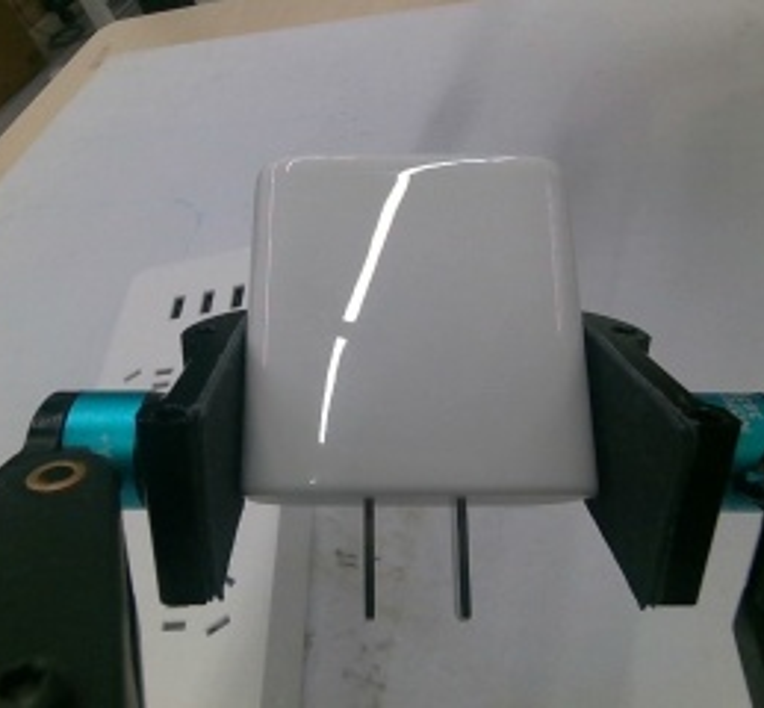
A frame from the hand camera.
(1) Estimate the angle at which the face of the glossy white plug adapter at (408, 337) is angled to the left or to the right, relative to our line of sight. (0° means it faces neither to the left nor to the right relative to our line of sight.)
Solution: to the right by 4 degrees
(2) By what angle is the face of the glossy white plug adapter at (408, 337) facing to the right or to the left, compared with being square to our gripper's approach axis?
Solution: to the left by 1 degree
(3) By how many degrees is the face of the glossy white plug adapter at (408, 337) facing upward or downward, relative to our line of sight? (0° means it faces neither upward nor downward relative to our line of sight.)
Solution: upward by 9 degrees
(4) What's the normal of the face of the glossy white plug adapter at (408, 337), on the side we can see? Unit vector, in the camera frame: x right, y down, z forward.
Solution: x=0.03, y=-0.13, z=-0.99
